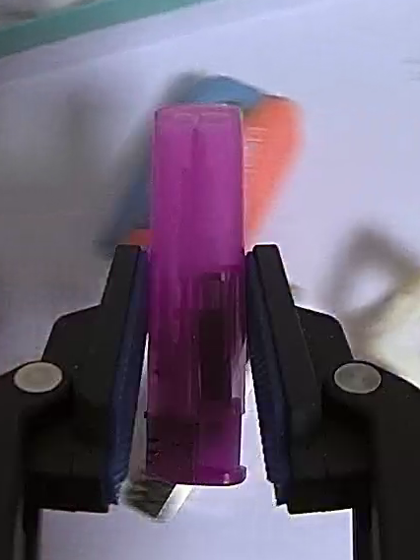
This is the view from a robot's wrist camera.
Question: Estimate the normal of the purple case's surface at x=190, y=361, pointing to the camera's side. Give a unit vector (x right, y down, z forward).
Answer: x=-0.03, y=-0.01, z=-1.00

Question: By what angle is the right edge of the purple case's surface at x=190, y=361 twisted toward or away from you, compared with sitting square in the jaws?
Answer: Toward by 4 deg.

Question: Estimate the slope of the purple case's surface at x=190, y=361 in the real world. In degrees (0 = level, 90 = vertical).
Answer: 7 deg.

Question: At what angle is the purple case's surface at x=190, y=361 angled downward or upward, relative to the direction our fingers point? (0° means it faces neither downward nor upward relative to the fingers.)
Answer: Up by 32 deg.

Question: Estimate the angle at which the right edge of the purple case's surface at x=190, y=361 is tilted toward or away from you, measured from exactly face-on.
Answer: Toward by 3 deg.

